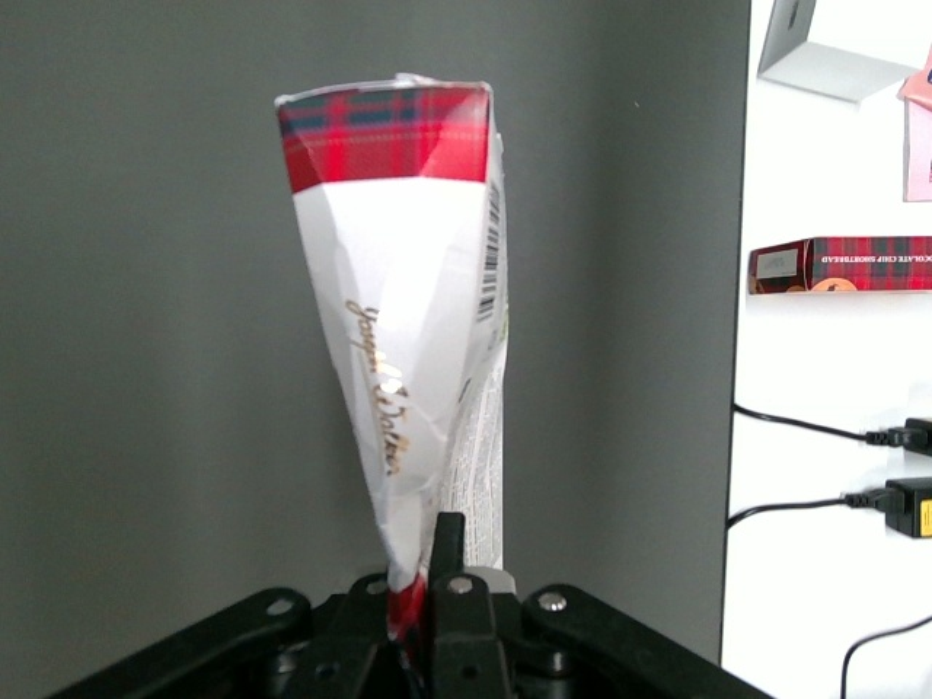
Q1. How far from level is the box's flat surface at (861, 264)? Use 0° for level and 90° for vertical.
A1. 1 deg.

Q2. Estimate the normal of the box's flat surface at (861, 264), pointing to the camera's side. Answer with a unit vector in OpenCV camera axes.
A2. (0.07, 0.05, -1.00)

